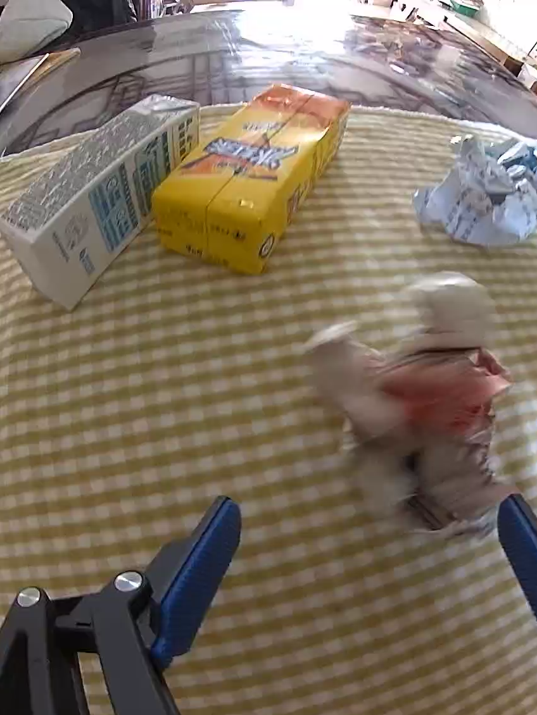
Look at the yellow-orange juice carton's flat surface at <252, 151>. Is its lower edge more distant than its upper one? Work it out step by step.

Normal (right, down, forward): x=0.04, y=-0.45, z=-0.89
Result: no

